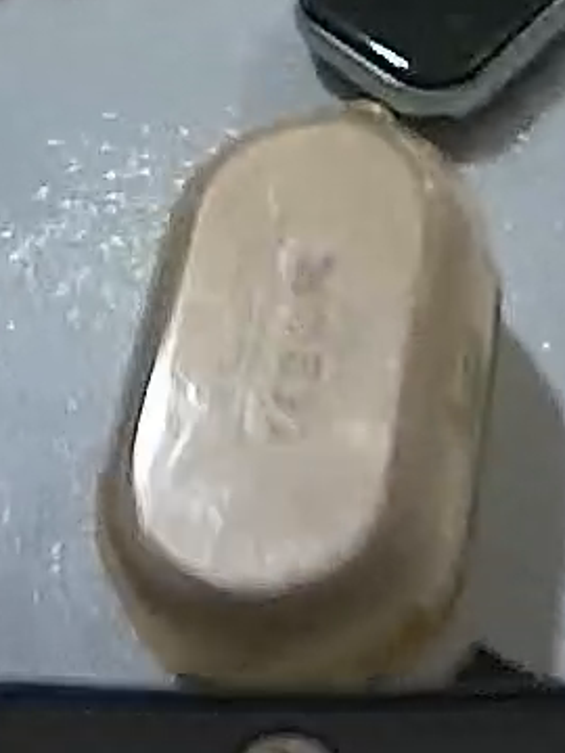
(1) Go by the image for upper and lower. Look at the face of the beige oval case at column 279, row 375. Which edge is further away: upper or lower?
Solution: The upper edge.
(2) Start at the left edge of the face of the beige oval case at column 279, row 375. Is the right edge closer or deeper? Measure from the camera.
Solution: Closer.
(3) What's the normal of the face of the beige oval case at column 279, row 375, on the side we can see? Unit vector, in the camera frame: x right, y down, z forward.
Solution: (-0.18, -0.46, -0.87)
